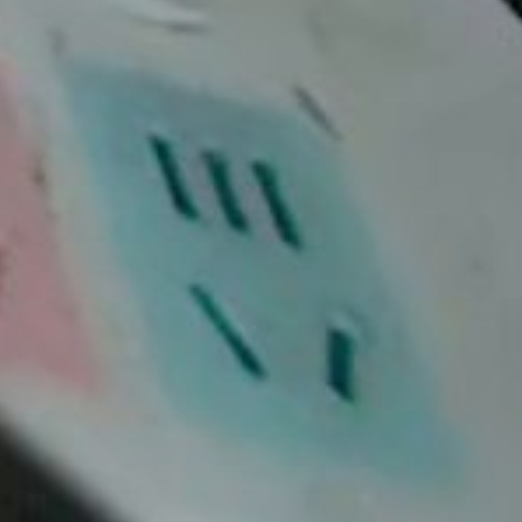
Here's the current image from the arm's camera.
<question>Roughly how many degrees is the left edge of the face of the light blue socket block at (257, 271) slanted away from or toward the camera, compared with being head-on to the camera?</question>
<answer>toward the camera by 48°</answer>
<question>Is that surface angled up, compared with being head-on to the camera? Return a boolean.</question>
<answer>true</answer>
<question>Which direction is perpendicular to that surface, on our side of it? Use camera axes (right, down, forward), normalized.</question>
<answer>[0.71, -0.26, -0.65]</answer>
